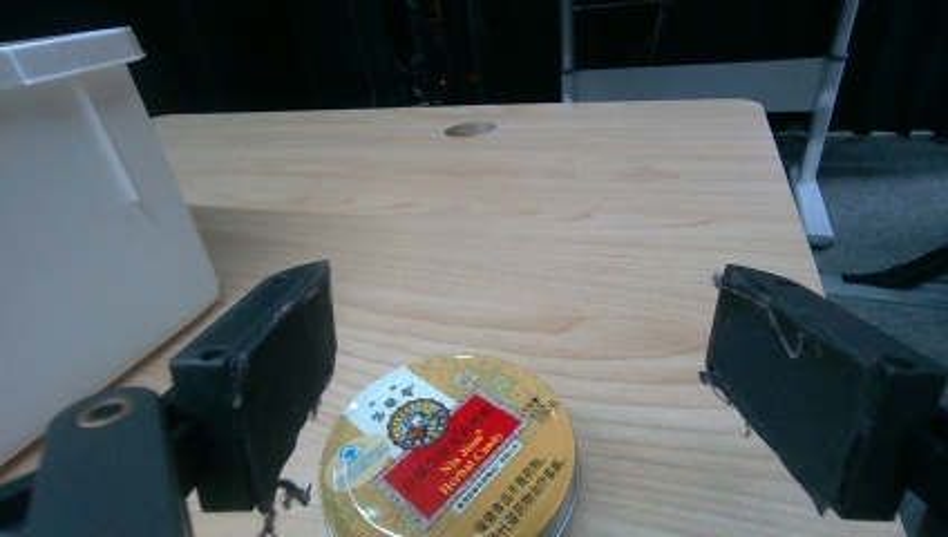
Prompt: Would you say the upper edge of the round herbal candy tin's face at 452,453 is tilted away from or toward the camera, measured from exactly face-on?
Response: away from the camera

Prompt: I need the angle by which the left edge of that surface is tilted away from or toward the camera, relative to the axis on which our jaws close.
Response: 7° away from the camera

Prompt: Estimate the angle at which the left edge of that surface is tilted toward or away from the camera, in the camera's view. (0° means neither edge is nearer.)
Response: 11° away from the camera

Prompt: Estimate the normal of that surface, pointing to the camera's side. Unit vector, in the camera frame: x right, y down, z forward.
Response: [-0.12, -0.83, -0.54]

